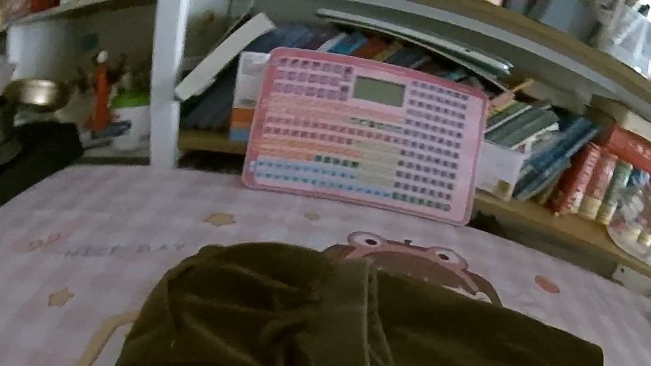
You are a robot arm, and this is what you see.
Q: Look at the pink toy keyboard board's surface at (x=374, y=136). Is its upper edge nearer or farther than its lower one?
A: farther
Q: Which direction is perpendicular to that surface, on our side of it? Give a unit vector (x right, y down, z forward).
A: x=0.03, y=-0.13, z=-0.99
